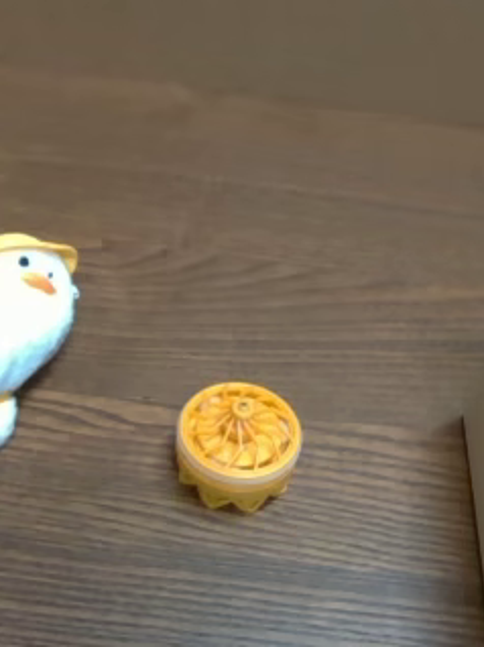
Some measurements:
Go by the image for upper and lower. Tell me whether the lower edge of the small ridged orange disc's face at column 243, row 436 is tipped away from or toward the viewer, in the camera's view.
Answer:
toward
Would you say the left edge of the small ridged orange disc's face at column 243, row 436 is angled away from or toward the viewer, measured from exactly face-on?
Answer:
toward
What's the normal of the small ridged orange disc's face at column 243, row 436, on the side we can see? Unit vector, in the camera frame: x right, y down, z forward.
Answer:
x=0.13, y=-0.75, z=-0.65
